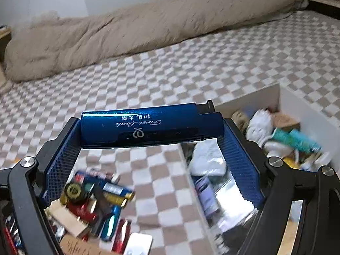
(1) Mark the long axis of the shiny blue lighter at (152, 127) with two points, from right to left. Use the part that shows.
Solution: (223, 118) and (80, 131)
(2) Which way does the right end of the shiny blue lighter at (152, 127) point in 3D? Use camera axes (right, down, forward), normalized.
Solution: x=0.99, y=-0.11, z=0.05
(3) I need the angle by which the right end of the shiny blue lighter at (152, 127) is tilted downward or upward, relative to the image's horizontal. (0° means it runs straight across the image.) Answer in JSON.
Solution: {"direction": "up", "degrees": 5}
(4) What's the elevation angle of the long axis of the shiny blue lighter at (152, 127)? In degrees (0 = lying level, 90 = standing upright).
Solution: 7°
